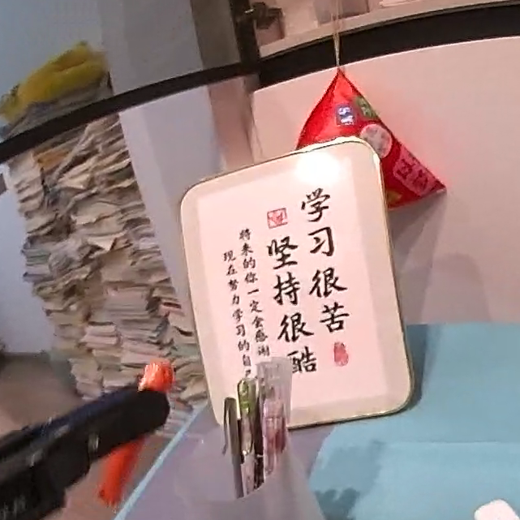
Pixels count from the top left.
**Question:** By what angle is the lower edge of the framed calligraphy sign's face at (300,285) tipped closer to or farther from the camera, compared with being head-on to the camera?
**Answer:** Closer to the camera by 1 deg

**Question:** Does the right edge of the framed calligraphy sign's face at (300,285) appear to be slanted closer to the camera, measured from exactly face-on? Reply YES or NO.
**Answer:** YES

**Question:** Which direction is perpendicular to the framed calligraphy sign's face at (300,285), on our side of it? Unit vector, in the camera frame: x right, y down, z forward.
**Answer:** [-0.38, -0.07, -0.92]

